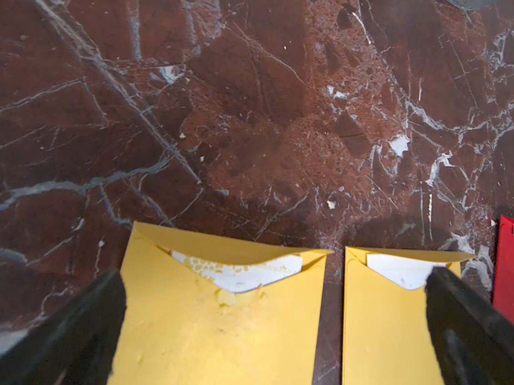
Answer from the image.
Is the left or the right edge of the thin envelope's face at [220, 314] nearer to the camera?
Left
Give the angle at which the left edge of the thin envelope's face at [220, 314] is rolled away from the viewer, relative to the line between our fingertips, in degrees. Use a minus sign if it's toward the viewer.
-25
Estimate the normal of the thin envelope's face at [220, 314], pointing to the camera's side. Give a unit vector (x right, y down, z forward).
(0.38, 0.03, -0.93)
